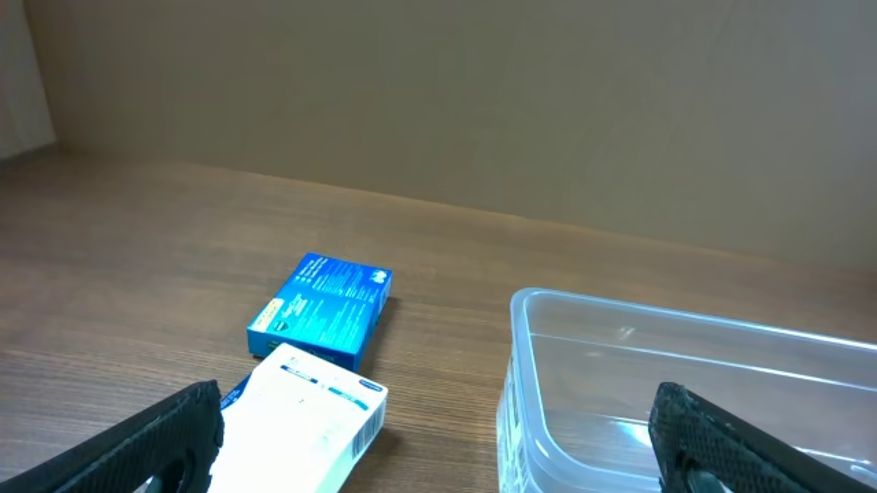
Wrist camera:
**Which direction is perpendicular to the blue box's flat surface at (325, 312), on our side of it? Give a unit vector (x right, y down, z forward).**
x=0.16, y=-0.85, z=-0.51

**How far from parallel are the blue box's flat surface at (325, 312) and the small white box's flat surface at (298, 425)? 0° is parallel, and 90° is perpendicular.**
2 degrees

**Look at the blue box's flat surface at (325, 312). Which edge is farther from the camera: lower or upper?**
The upper edge

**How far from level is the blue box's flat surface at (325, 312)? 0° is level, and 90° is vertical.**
2 degrees

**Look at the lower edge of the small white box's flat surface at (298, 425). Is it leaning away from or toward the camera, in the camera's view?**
Toward

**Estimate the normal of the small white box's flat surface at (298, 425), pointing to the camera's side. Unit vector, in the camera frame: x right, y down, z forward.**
x=0.17, y=-0.86, z=-0.48

